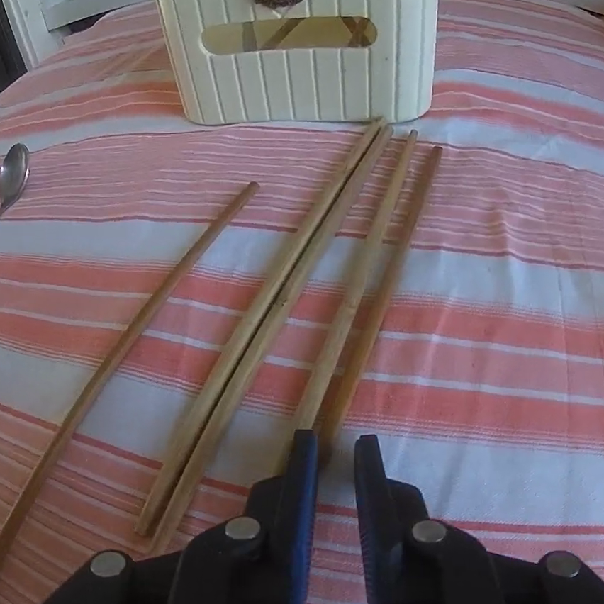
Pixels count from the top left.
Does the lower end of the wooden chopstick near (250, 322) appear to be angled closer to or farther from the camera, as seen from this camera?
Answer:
Closer.
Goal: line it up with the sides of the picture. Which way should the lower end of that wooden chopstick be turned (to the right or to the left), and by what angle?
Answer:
Turn it right by 30°.
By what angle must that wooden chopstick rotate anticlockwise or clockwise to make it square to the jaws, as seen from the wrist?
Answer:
Turn it anticlockwise by 30°.
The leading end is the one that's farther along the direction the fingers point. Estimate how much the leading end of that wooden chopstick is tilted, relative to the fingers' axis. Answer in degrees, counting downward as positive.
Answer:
-43
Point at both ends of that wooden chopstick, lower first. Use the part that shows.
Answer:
(136, 532) and (379, 119)
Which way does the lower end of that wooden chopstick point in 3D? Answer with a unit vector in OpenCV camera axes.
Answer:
x=-0.41, y=0.75, z=-0.51
